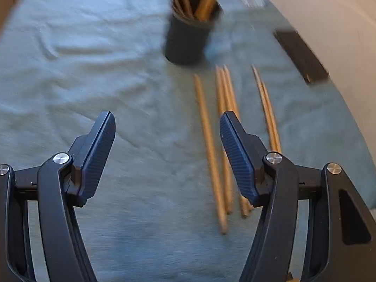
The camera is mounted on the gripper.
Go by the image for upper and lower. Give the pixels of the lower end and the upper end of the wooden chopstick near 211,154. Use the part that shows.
224,234 and 196,74
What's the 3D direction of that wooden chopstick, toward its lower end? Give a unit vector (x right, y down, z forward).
(0.12, 0.92, -0.38)
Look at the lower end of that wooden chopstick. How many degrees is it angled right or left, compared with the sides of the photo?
10° right
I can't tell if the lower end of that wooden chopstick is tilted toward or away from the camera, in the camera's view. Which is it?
toward the camera
